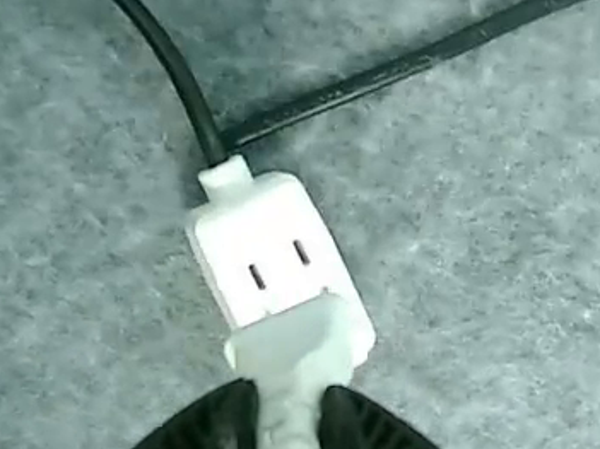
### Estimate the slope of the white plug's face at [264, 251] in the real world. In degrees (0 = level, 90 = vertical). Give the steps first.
Normal (right, down, forward): [0.17, 0.03, -0.98]
Up: [0.00, 0.19, -0.98]
Result: 13 degrees

